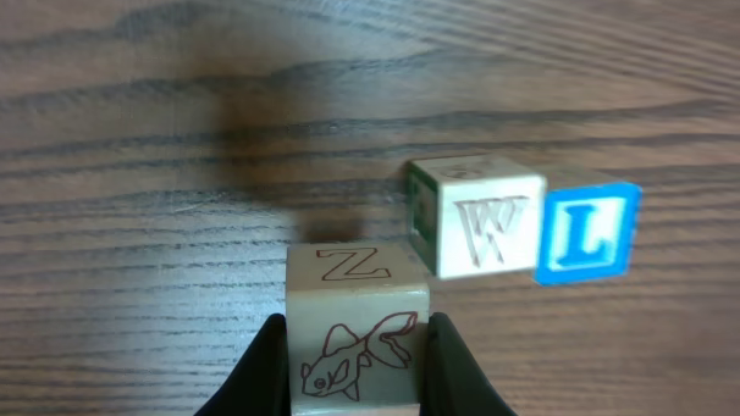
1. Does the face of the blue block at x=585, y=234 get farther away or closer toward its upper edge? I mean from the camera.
closer
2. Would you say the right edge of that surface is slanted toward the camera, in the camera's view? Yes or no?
no
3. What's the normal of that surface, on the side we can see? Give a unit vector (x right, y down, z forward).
[0.21, 0.30, -0.93]
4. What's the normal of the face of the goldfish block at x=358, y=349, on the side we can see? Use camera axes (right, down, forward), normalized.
[0.14, 0.24, -0.96]
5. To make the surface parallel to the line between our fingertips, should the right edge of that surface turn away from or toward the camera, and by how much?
turn it toward the camera by 5 degrees
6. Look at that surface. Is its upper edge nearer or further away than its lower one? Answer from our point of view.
nearer
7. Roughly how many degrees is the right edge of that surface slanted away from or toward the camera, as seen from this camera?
away by 8 degrees
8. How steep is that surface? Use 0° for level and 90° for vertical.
6 degrees
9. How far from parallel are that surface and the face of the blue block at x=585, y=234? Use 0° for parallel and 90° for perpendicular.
6 degrees
